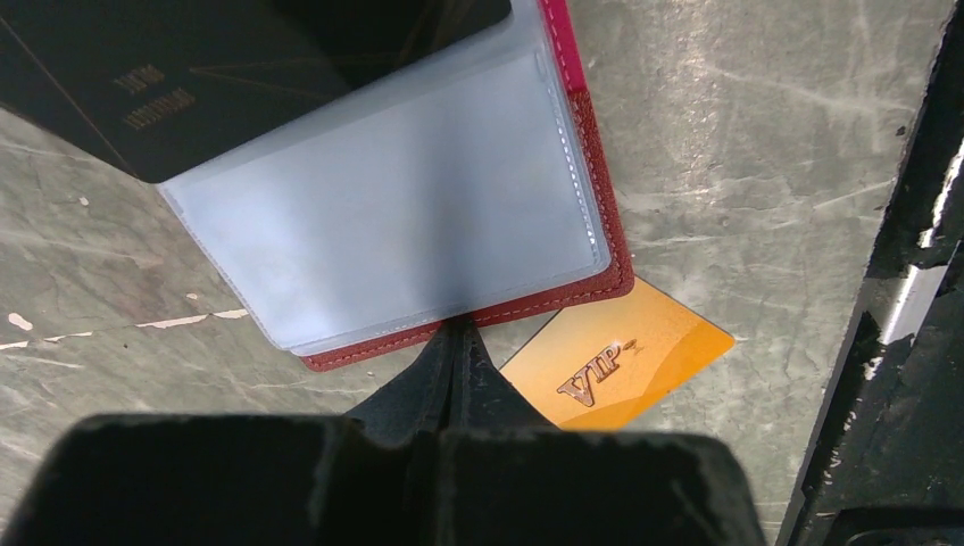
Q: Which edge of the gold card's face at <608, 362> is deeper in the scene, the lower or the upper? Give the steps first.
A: Normal (right, down, forward): x=-0.02, y=0.58, z=-0.81
Result: The lower edge.
